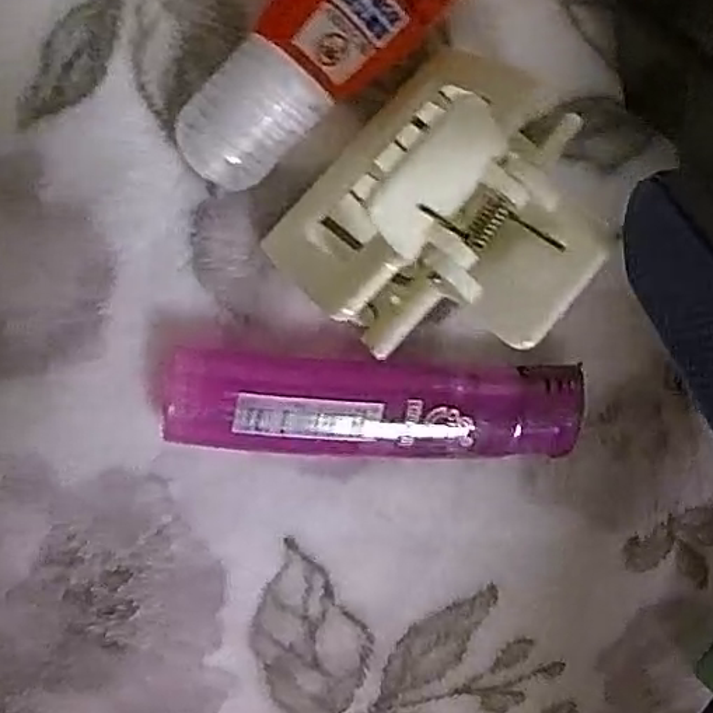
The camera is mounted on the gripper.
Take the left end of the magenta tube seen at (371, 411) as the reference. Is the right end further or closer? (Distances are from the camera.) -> further
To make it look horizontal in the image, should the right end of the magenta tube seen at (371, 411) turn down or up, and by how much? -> turn it up by 3 deg
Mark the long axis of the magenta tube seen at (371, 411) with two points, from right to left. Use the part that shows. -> (582, 412) and (161, 390)
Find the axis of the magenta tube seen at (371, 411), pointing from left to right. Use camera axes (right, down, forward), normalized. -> [0.97, 0.08, 0.23]
